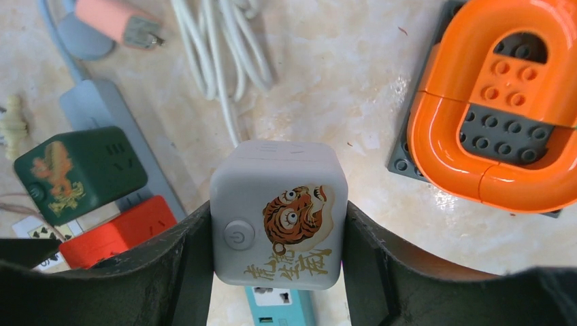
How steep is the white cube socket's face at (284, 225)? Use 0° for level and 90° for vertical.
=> 11 deg
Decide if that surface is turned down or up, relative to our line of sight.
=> down
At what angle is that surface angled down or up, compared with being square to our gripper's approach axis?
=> up by 35 deg
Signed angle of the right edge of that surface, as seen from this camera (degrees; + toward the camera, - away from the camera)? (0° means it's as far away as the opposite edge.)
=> 1
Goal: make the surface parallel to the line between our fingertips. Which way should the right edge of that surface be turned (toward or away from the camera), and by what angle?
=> turn it away from the camera by 1 deg
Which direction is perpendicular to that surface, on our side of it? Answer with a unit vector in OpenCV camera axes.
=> x=0.00, y=0.25, z=-0.97
